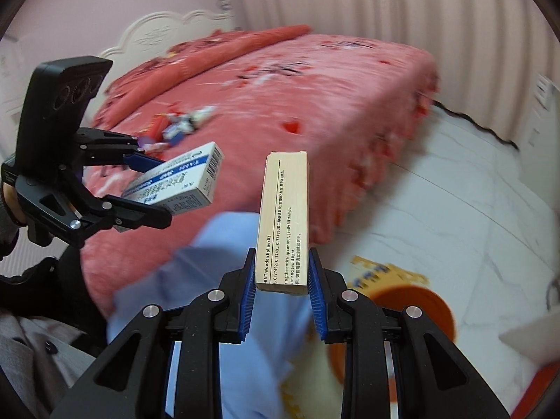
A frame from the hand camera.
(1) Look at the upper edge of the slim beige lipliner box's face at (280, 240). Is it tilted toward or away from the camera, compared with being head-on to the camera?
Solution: away
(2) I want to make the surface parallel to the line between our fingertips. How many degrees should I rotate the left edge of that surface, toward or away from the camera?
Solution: turn it 7° toward the camera
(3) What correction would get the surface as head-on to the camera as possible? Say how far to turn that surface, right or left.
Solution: turn it 7° right
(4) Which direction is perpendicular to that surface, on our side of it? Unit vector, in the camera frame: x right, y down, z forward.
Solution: (-0.12, -0.53, -0.84)
